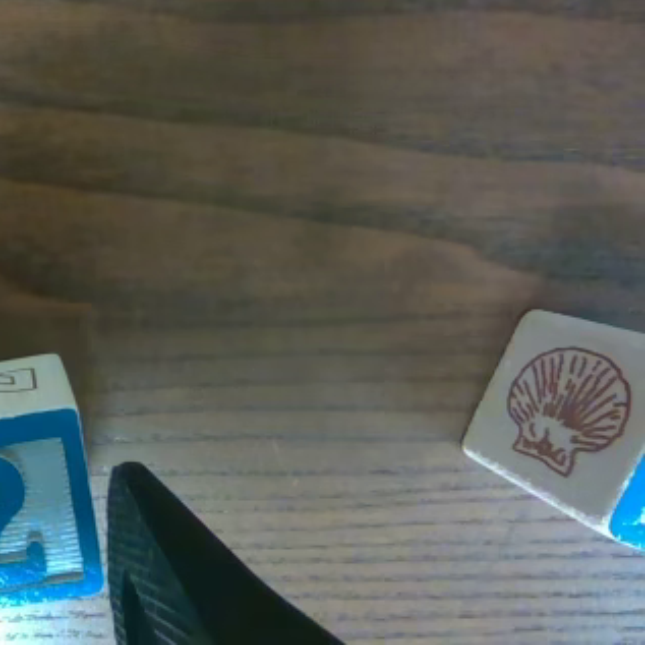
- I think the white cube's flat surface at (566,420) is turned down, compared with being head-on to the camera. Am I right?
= no
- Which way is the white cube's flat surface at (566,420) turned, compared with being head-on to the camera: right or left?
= left
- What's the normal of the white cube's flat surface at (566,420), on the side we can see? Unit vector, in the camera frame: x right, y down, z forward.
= [-0.82, -0.32, -0.48]
